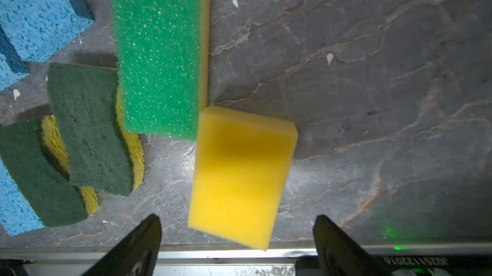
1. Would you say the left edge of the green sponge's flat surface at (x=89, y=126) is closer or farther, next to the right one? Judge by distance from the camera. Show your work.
Normal (right, down, forward): (-0.14, 0.32, -0.94)
Result: Farther.
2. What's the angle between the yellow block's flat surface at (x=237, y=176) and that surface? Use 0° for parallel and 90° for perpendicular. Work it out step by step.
Normal (right, down, forward): (-0.15, 0.33, -0.93)
Other normal: (-0.14, 0.32, -0.94)
Result: 1°.
